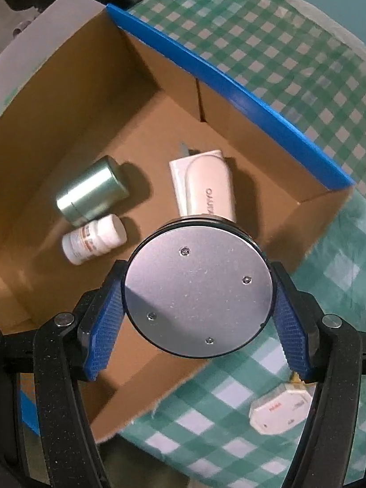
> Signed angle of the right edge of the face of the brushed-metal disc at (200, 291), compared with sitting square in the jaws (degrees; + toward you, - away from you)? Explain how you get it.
Normal (right, down, forward): [-0.09, 0.17, -0.98]
Line between the fingertips: [1.00, 0.01, -0.05]
Result: 2
